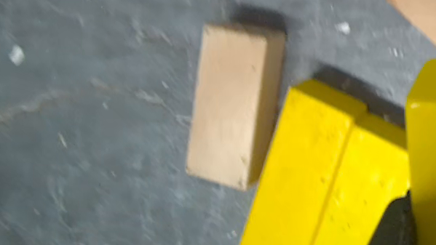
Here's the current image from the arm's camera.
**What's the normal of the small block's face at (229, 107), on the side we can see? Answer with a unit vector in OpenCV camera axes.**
(-0.62, 0.24, -0.75)

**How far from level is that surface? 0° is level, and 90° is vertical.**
0°

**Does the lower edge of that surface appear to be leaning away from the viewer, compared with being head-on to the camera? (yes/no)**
Yes

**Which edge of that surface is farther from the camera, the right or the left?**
Left

